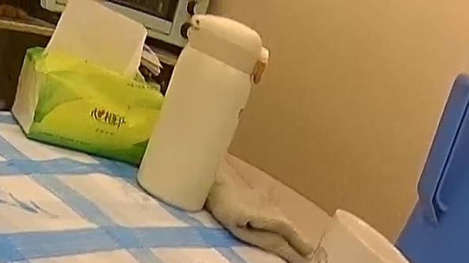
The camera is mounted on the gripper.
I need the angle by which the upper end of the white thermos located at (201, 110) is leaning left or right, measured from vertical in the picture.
23° right.
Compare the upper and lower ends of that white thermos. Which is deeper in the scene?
The lower end.
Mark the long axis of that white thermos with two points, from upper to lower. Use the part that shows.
(236, 21) and (161, 200)
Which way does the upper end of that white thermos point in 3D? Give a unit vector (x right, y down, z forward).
(0.46, -0.88, -0.15)
